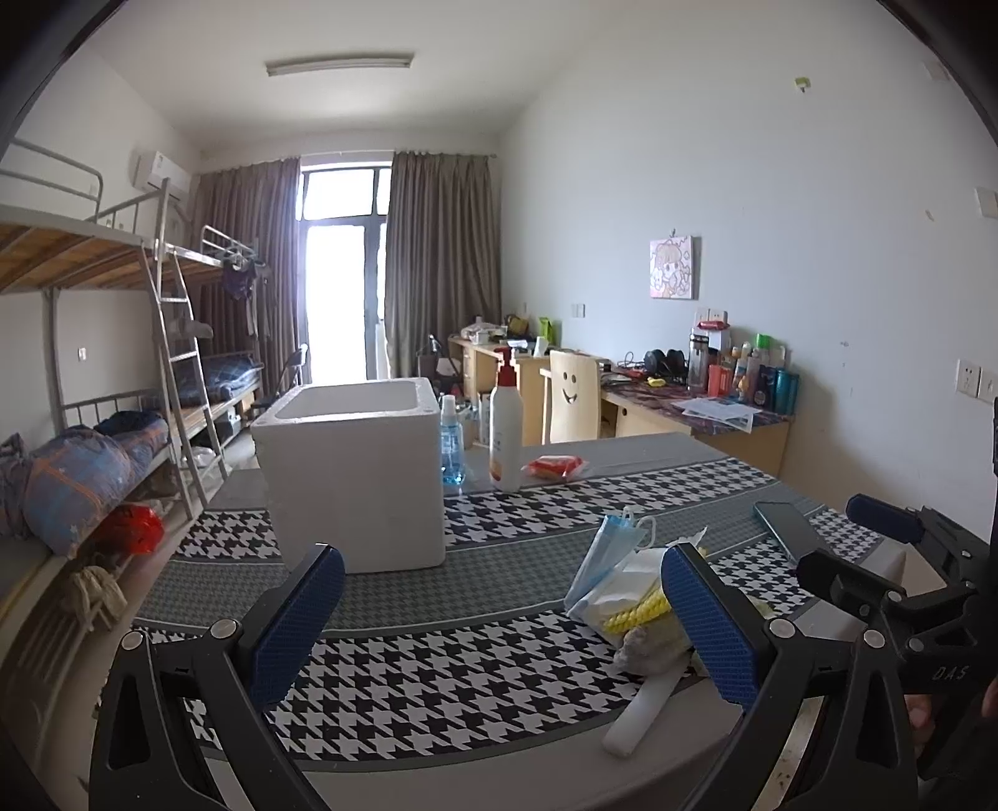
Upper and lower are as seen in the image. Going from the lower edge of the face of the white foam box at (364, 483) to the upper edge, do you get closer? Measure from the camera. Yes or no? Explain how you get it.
Normal (right, down, forward): x=0.30, y=0.25, z=-0.92
Result: Yes
